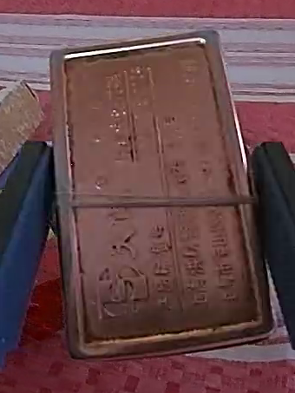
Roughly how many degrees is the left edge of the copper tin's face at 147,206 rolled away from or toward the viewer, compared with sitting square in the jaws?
3 deg away from the viewer
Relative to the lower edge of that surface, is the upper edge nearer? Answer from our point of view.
No
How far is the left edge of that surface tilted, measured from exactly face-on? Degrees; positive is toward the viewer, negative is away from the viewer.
-3
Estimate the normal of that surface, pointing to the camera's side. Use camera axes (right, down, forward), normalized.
(-0.05, -0.31, -0.95)
